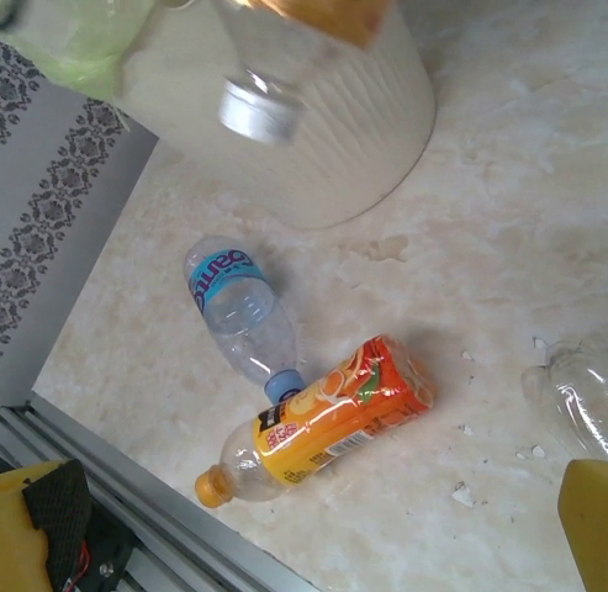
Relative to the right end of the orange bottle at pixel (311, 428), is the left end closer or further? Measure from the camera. further
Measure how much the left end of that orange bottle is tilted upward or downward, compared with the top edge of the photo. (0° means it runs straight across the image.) downward by 32°
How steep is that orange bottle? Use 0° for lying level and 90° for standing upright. 1°
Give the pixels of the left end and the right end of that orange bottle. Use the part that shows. (198, 498) and (416, 361)
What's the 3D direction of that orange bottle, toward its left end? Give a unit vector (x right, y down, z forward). (-0.76, 0.57, 0.32)
